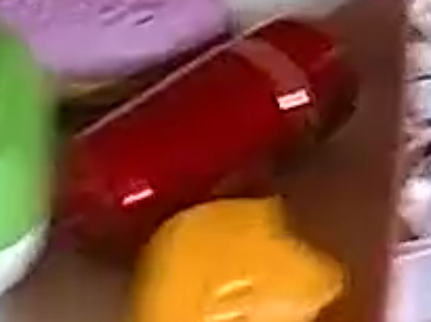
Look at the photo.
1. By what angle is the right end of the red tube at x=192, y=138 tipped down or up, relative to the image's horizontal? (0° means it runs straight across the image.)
31° up
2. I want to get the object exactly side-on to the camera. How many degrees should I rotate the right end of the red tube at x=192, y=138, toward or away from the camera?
turn it 34° toward the camera
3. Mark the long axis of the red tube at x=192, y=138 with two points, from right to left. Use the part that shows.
x=343, y=49 and x=40, y=229
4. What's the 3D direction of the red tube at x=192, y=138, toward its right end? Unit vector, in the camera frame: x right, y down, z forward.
[0.71, -0.44, 0.56]
